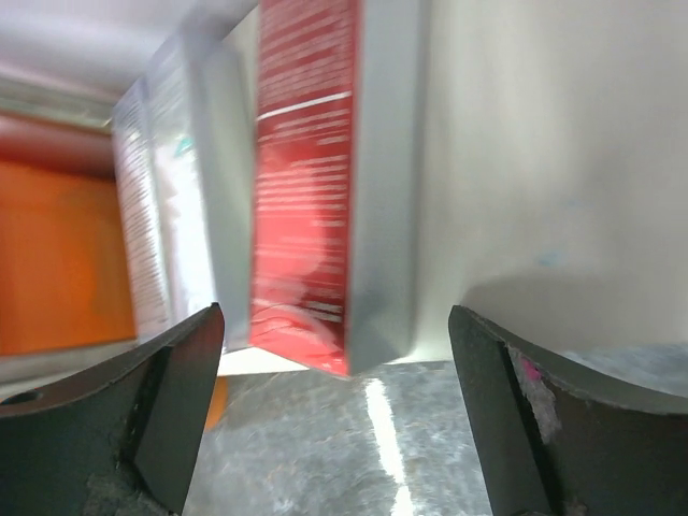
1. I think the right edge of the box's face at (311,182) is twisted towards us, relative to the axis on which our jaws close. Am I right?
Yes
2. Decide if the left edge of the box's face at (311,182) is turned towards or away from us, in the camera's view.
Away from us
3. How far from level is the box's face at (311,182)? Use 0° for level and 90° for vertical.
1 deg
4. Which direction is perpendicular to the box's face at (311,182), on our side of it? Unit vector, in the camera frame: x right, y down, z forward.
(-0.63, 0.01, -0.77)
